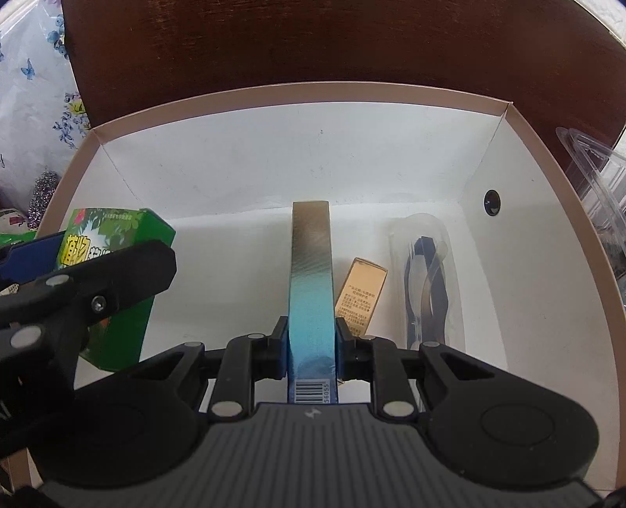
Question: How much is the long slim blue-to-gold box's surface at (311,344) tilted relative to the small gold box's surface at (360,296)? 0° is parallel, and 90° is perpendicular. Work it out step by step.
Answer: Normal (right, down, forward): [0.00, -0.64, -0.77]
Other normal: [-0.01, -0.42, -0.91]
Result: 15°

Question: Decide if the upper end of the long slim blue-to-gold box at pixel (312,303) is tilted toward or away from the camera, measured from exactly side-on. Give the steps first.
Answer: Ends: upper (310,201); lower (315,404)
Axis, lower to upper (right, down, forward): [-0.02, -0.80, 0.60]
Result: away from the camera

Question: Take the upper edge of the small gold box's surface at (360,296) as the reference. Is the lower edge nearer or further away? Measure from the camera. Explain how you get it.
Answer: Normal (right, down, forward): [-0.01, -0.42, -0.91]
Result: nearer

